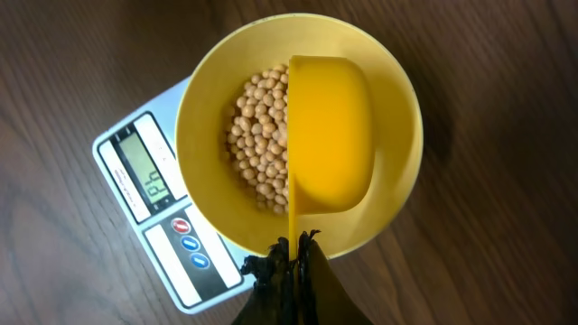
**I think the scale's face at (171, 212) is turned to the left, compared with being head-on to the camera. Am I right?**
Yep.

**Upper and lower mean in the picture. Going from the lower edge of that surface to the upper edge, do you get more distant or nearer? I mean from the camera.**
Nearer.

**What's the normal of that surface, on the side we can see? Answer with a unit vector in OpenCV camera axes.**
[-0.16, 0.09, -0.98]

